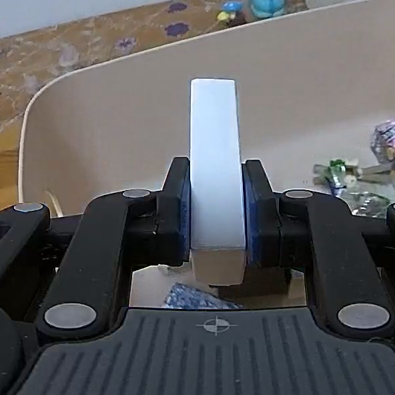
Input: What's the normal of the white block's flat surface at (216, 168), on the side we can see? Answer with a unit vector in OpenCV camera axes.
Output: (-0.04, -0.47, -0.88)
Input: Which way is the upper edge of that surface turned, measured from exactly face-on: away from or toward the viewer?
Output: away from the viewer
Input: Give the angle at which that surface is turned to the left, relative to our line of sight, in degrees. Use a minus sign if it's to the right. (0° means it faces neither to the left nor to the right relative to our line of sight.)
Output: 0
